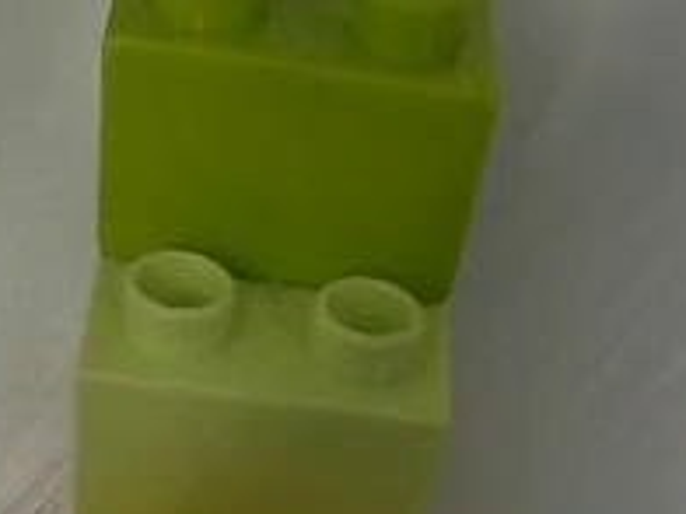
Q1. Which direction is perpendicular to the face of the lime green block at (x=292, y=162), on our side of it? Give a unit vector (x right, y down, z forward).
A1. (-0.01, 0.44, -0.90)

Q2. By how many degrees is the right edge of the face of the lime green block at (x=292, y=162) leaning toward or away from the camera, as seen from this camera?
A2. 2° toward the camera

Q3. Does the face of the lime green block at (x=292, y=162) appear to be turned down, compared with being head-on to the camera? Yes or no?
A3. yes

